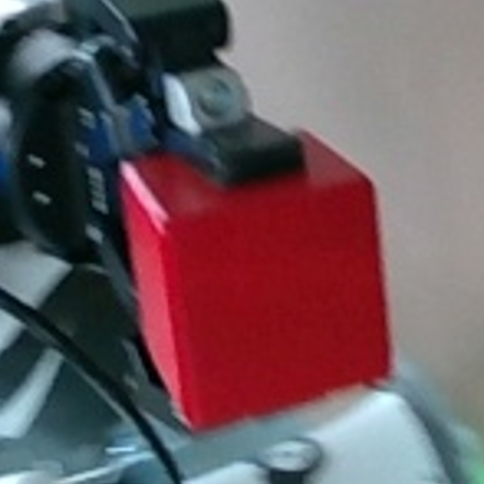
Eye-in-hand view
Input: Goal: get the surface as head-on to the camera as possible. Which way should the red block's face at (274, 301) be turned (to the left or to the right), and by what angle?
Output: Turn it 15° to the left
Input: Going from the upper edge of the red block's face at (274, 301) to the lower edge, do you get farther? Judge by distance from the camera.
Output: Yep
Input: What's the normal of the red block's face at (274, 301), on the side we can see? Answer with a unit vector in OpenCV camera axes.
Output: x=0.22, y=0.26, z=-0.94
